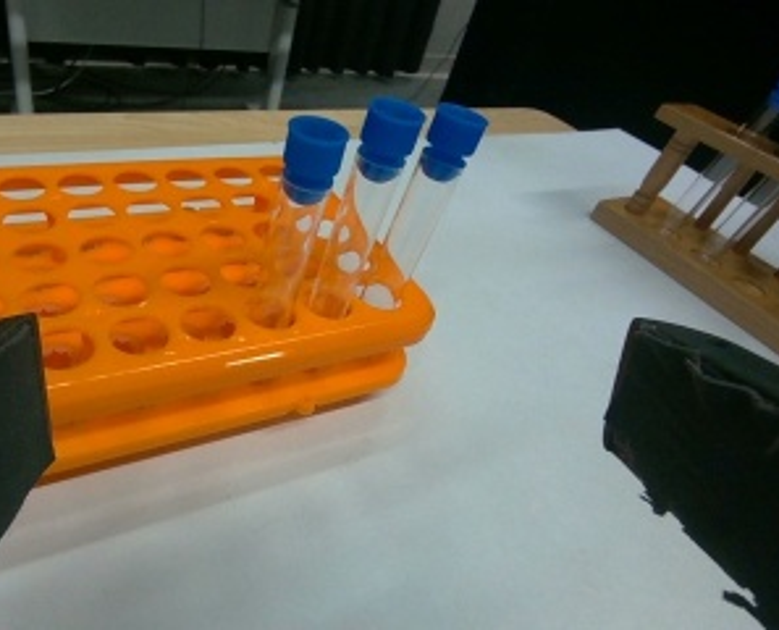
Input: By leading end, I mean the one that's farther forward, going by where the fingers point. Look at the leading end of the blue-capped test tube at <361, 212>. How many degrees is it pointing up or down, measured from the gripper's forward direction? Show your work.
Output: Ends: lower <326, 317>; upper <400, 99>
Axis, upper to lower (right, down, forward): (-0.31, 0.70, 0.64)
Fingers: (-0.19, -0.32, 0.93)
Result: 64 deg down
